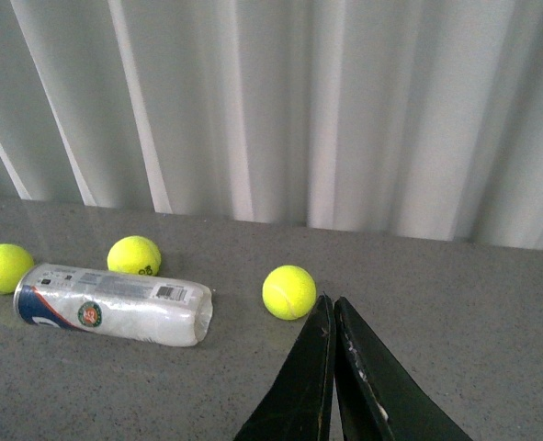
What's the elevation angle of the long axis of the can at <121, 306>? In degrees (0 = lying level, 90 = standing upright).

6°

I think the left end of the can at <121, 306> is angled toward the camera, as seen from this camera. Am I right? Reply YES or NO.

NO

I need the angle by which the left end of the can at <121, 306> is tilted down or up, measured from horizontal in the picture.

10° up

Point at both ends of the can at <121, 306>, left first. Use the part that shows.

<16, 288> and <210, 321>

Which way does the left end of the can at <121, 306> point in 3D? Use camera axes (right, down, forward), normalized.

x=-0.98, y=-0.15, z=0.10

